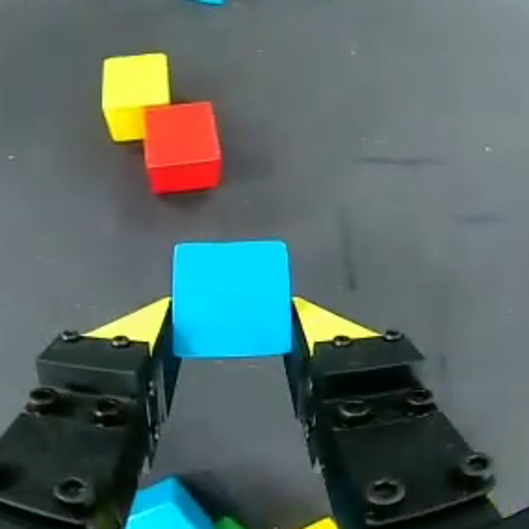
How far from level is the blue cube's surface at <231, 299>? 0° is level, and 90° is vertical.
5°

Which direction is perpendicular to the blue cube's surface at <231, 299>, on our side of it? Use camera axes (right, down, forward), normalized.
[0.07, -0.17, -0.98]

